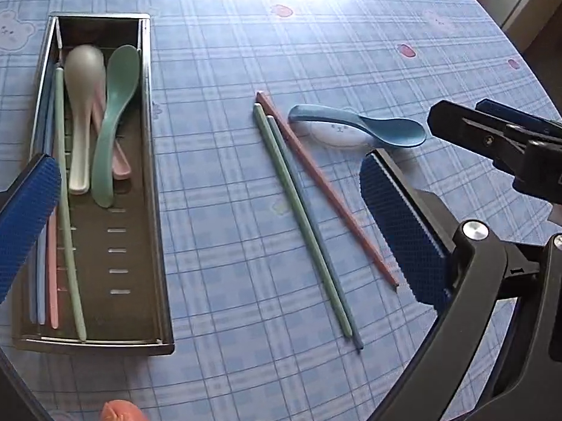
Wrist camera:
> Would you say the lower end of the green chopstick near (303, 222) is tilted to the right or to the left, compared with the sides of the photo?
right
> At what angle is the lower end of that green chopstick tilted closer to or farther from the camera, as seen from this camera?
closer by 9 deg
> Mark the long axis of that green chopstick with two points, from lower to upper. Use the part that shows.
(350, 339) and (254, 104)
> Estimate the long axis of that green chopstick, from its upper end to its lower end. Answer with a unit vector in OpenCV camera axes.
[0.36, 0.91, -0.19]
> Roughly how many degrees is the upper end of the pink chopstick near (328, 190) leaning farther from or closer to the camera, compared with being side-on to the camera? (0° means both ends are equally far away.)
farther by 4 deg
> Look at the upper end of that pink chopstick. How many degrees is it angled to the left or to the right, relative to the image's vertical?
left by 35 deg
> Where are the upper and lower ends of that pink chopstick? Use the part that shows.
(257, 91) and (396, 288)
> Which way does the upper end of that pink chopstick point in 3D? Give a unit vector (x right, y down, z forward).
[-0.54, -0.84, 0.09]
